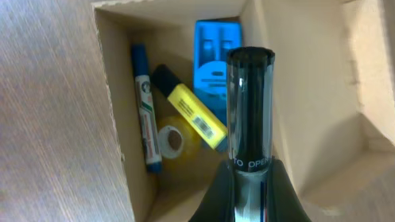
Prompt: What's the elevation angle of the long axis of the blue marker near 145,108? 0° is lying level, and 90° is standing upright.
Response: 14 degrees.

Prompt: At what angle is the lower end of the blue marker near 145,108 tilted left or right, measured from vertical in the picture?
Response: 7 degrees right.

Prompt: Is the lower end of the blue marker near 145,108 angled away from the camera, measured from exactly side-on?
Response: No.

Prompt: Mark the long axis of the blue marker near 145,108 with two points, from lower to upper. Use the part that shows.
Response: 154,172 and 137,44

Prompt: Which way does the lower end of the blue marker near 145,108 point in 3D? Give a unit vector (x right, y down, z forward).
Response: (0.18, 0.97, -0.16)

